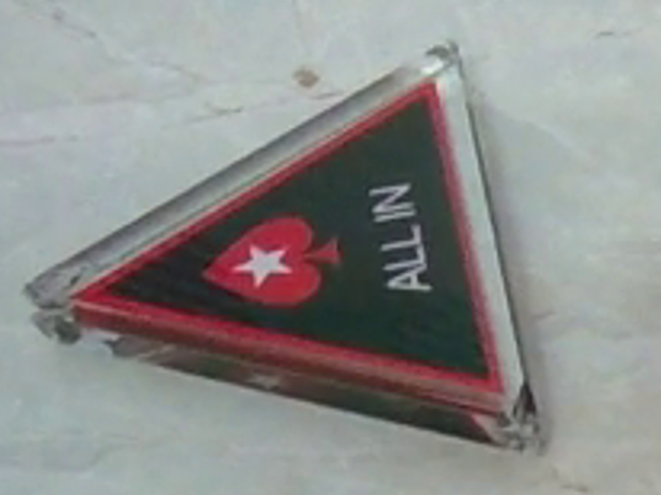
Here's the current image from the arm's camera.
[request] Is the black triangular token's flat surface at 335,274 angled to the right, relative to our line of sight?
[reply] nope
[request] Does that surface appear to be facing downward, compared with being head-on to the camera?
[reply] nope
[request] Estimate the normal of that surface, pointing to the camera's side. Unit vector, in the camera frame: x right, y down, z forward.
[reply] (-0.28, -0.68, -0.68)
